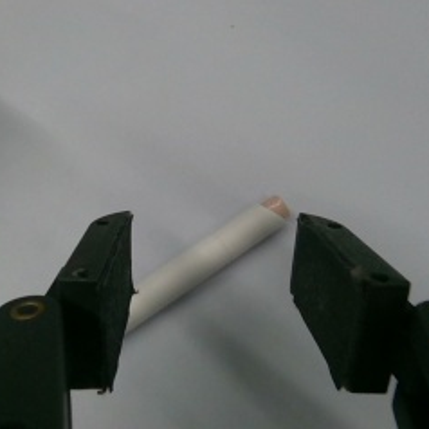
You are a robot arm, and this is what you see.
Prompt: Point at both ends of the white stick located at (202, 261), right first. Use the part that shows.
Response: (285, 203) and (119, 319)

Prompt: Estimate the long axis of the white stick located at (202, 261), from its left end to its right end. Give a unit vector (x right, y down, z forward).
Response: (0.80, -0.55, 0.23)

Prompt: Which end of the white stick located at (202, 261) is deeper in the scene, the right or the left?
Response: right

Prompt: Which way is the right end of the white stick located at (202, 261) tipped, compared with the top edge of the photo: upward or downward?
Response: up

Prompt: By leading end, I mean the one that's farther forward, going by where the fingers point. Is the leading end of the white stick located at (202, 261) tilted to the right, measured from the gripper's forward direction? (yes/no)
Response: yes

